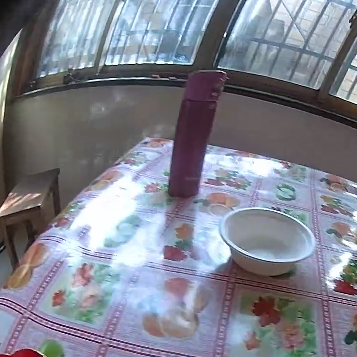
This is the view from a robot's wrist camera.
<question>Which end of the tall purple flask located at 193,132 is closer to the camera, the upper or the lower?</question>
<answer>upper</answer>
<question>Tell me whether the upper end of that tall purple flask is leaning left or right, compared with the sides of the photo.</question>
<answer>right</answer>
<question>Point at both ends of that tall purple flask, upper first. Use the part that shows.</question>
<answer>210,69 and 182,198</answer>
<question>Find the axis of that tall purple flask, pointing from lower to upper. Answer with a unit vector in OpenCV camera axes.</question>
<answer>[0.06, -0.91, -0.41]</answer>
